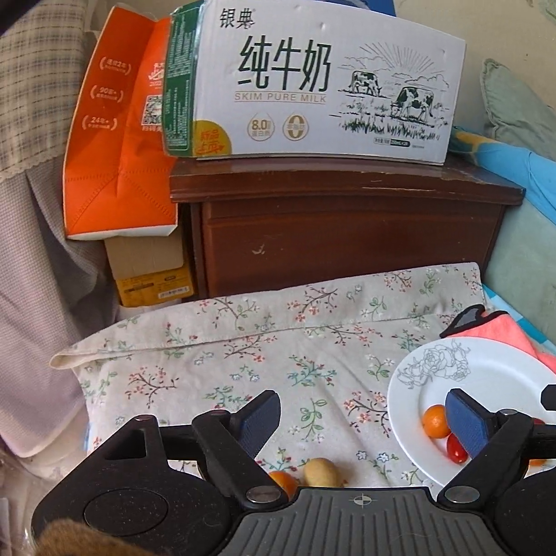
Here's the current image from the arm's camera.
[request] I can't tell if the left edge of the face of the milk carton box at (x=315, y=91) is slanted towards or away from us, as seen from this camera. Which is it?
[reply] towards us
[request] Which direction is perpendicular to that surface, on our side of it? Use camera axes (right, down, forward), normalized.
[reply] (0.22, 0.45, -0.87)
